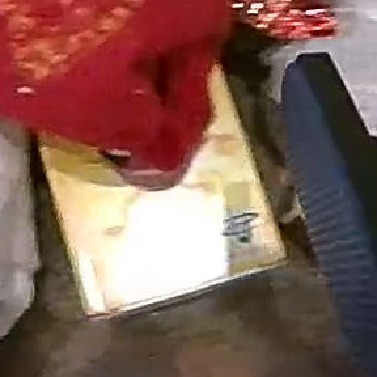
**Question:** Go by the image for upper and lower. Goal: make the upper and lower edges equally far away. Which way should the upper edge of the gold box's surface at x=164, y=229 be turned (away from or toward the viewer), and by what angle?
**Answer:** turn it 6° toward the viewer

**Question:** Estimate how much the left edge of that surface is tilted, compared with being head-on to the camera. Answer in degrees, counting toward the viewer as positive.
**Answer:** 2

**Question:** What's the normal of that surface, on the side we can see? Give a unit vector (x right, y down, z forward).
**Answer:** x=0.06, y=-0.15, z=-0.99

